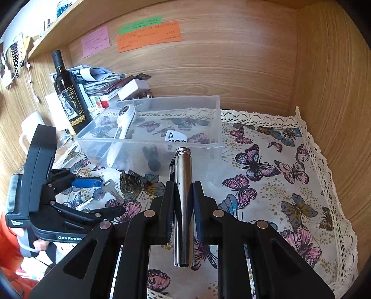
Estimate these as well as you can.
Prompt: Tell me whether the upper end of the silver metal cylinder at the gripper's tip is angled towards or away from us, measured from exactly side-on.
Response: away from us

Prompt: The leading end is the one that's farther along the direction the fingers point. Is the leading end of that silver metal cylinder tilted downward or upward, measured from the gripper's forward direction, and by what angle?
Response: 40 degrees upward

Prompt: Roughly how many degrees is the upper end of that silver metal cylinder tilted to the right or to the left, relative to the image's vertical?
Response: 1 degree to the left

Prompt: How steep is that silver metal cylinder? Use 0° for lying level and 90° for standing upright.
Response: 13 degrees

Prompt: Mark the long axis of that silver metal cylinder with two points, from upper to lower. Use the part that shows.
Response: column 182, row 147 and column 184, row 266

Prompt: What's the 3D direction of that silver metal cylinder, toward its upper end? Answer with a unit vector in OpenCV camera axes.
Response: (-0.03, -0.81, 0.59)

